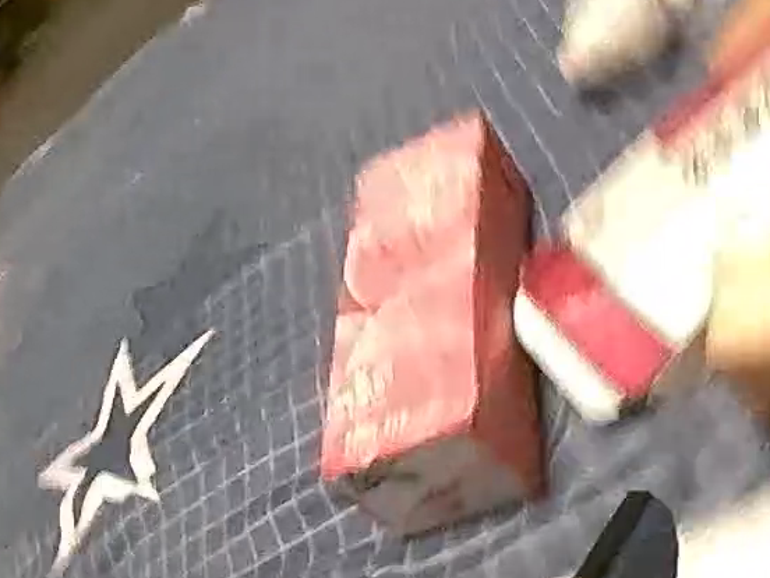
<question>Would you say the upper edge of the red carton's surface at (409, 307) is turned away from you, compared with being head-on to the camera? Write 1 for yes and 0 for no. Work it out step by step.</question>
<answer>Normal (right, down, forward): x=-0.55, y=-0.60, z=-0.59
Result: 1</answer>
